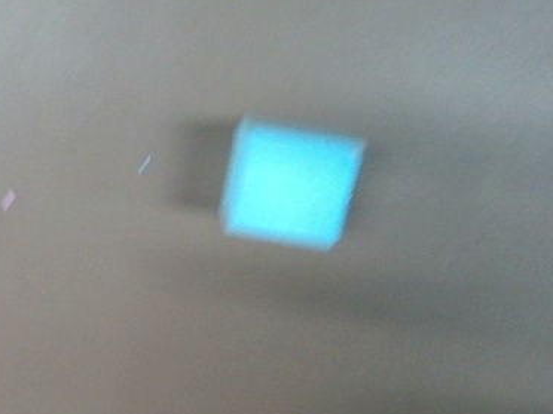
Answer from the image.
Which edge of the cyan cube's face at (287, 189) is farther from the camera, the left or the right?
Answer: right
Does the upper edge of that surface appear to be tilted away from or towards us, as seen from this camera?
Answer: towards
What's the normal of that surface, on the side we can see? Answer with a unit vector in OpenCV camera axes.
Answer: [0.16, 0.22, -0.96]
